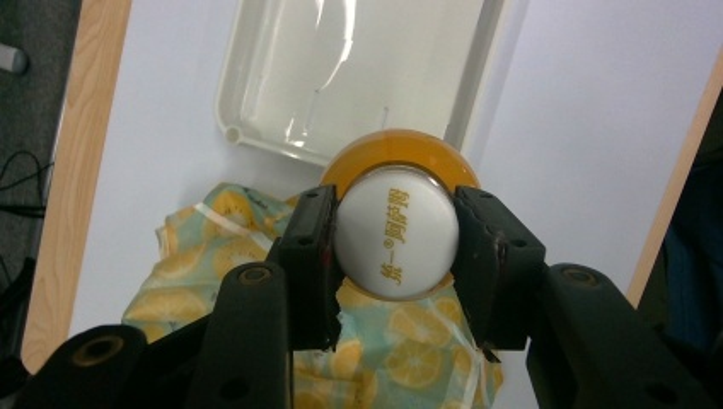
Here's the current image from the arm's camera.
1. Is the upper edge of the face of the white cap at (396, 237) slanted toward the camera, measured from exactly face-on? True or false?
true
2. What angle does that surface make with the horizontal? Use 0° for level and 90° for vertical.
7 deg
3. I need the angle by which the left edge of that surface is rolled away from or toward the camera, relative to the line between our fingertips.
away by 6 deg
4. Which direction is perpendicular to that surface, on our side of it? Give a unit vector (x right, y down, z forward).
[-0.11, 0.18, -0.98]
